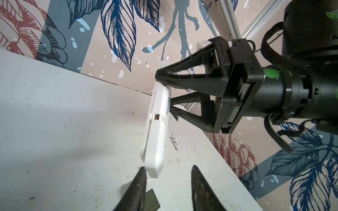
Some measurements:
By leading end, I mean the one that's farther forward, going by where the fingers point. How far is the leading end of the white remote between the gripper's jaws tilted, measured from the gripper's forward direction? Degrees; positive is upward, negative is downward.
25
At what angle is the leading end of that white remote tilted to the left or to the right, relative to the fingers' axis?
5° to the right
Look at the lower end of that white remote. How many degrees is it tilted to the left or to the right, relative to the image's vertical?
8° to the left
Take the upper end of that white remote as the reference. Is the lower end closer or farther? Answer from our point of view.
Closer
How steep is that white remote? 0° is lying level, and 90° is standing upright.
24°
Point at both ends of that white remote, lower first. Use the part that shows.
(149,177) and (162,82)
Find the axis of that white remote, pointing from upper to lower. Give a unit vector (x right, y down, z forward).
x=-0.07, y=0.80, z=-0.60
